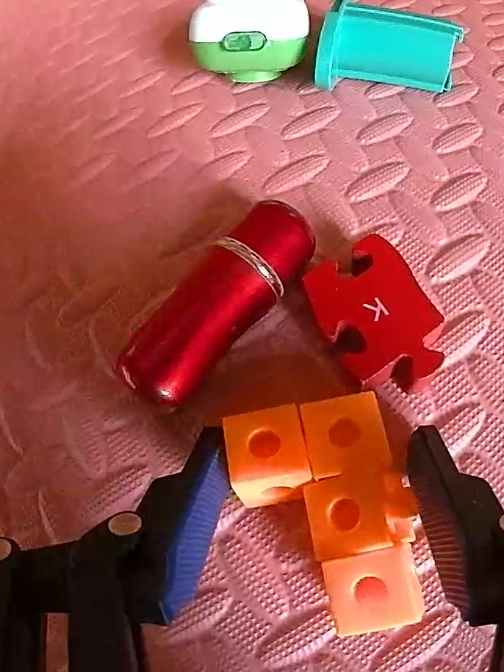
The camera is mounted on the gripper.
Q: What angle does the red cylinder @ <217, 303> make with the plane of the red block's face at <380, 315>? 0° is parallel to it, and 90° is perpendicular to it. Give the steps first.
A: Ends: lower <138, 394>; upper <301, 215>
Axis, upper to lower (right, down, forward): [-0.65, 0.74, -0.19]
Other normal: [-0.15, -0.36, -0.92]
Result: 0 degrees
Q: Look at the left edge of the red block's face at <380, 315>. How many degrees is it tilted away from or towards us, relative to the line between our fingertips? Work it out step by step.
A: Normal (right, down, forward): [-0.15, -0.36, -0.92]
Line between the fingertips: [0.99, 0.01, -0.14]
Result: Away by 1 degree
